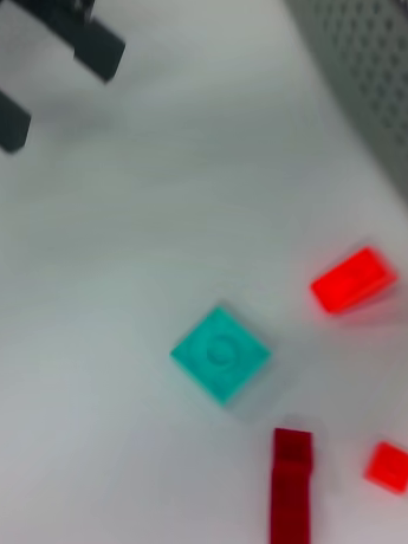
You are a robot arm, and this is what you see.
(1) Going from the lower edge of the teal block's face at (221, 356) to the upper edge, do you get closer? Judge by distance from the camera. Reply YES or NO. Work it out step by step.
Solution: Normal (right, down, forward): x=0.04, y=-0.35, z=-0.94
Result: NO
